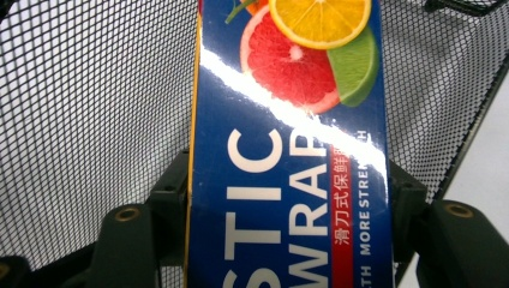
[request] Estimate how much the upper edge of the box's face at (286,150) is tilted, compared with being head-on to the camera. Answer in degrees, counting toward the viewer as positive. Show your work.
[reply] Normal (right, down, forward): [-0.04, -0.13, -0.99]
Result: -6
